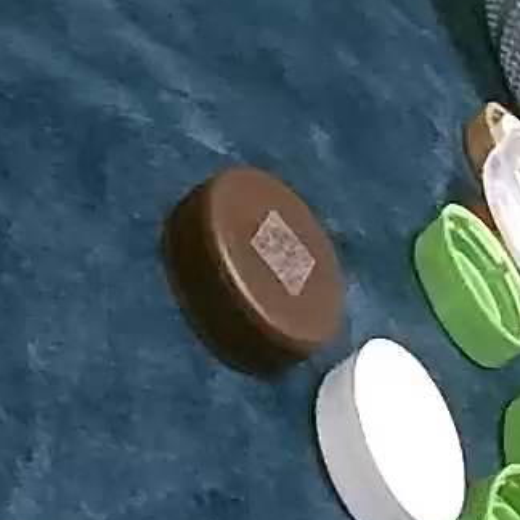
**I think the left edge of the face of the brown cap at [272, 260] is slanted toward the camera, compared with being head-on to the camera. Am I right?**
yes

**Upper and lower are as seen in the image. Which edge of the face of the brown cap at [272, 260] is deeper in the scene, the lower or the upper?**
the upper edge

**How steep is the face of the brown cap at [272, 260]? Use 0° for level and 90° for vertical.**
4°

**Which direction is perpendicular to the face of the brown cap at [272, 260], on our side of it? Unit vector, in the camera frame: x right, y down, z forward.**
[0.62, -0.49, -0.62]

